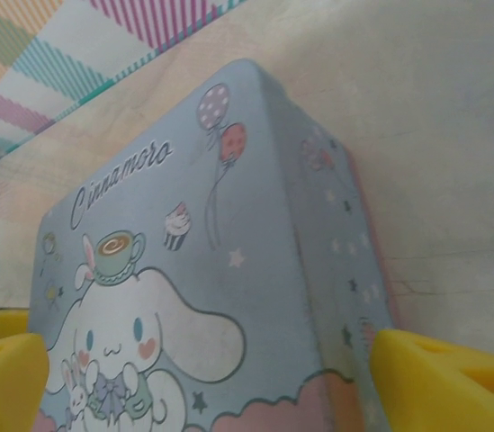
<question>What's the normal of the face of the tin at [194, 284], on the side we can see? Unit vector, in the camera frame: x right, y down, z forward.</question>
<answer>(-0.61, -0.22, -0.76)</answer>
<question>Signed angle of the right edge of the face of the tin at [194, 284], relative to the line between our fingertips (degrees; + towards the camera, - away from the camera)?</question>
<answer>44</answer>
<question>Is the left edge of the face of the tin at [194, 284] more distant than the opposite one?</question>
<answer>yep</answer>
